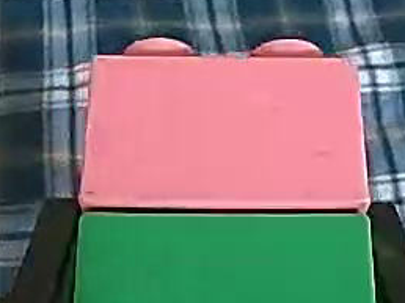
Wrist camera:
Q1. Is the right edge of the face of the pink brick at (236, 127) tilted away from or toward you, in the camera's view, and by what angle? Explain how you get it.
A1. Normal (right, down, forward): x=0.00, y=-0.42, z=-0.91
Result: Away from me by 2°.

